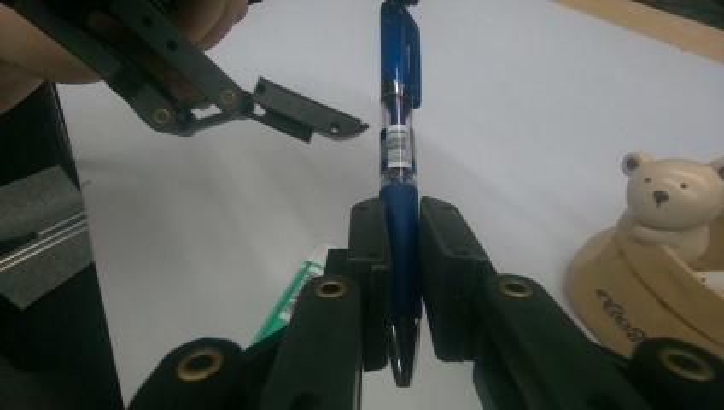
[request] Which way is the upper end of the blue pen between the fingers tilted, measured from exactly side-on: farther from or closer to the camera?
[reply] Farther.
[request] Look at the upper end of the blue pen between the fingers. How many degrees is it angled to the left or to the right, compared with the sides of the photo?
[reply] 1° left.
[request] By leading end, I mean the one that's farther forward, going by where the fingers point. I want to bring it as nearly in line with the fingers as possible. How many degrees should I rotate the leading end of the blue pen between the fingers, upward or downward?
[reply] Turn it 52° down.
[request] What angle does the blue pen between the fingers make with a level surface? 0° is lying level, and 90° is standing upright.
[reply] 16°.
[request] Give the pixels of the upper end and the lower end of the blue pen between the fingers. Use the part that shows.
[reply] (x=396, y=0) and (x=406, y=385)
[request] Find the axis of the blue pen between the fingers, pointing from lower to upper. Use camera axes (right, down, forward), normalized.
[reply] (0.01, -0.93, 0.36)
